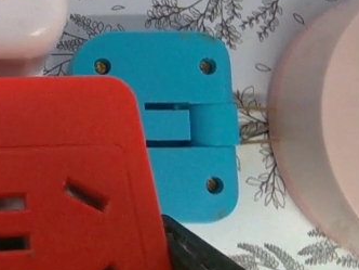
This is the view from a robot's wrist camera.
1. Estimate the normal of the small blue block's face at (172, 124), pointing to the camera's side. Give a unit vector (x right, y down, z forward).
[0.39, 0.00, -0.92]
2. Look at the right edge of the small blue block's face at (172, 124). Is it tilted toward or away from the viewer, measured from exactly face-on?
away
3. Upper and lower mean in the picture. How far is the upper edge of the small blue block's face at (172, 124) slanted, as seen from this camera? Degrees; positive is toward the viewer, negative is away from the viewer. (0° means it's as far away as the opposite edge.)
-2
